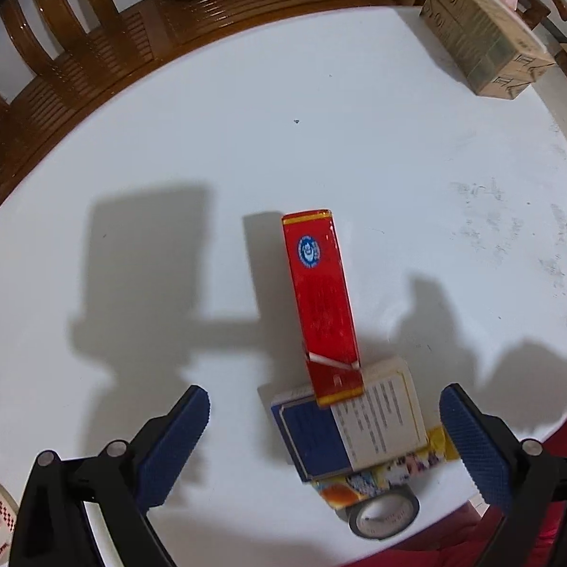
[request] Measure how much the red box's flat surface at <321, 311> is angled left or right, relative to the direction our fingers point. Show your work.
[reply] Normal (right, down, forward): [-0.06, -0.07, -1.00]
Fingers: [0.12, -0.19, 0.97]
Result: 4° right
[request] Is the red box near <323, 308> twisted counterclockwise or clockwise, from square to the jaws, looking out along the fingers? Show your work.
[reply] Ends: upper <306, 210>; lower <340, 405>
Axis, lower to upper (right, down, forward): [-0.17, -0.98, 0.08]
Fingers: [0.12, -0.19, 0.97]
Result: counterclockwise
